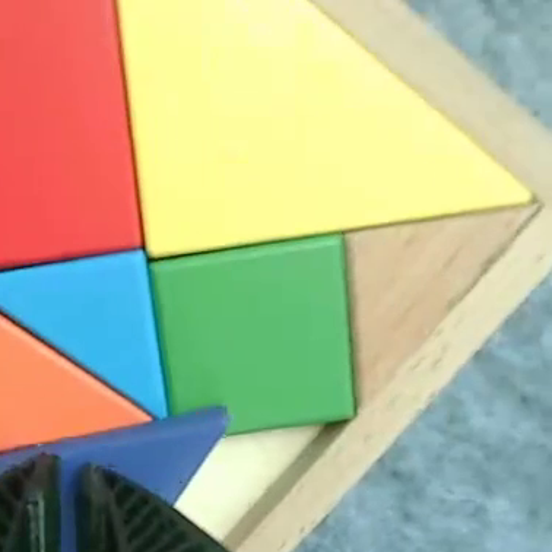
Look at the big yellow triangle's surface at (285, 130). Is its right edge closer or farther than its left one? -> Farther
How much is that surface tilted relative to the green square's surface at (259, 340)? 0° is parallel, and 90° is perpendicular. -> 2 degrees
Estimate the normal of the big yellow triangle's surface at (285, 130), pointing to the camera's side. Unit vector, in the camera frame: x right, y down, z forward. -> [0.25, 0.10, -0.96]
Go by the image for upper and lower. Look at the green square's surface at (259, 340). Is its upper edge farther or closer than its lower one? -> Closer
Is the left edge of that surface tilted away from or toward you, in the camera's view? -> Toward
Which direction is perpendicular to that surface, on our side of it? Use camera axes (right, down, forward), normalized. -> [0.24, 0.12, -0.96]
